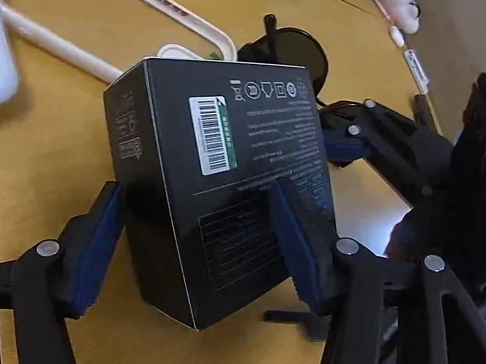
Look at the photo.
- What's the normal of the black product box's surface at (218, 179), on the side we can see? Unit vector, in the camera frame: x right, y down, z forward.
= (0.66, 0.01, -0.75)
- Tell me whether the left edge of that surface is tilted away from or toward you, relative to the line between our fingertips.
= Toward me
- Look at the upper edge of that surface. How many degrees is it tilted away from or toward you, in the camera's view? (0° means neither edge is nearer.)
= Toward me by 1°
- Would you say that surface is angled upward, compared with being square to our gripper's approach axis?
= Yes
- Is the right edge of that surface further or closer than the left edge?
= Further
